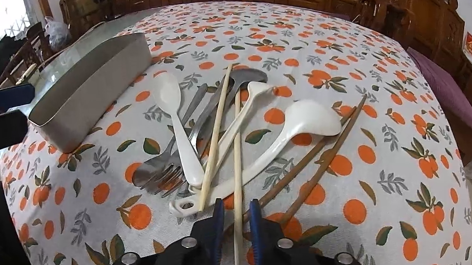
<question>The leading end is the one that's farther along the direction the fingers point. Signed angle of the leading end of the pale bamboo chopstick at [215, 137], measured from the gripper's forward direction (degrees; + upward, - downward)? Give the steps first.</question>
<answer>Ends: upper [230, 64]; lower [202, 211]
Axis, lower to upper (right, down, forward): (0.07, -0.73, 0.68)
Fingers: (0.00, -0.13, 0.99)
Result: 40</answer>
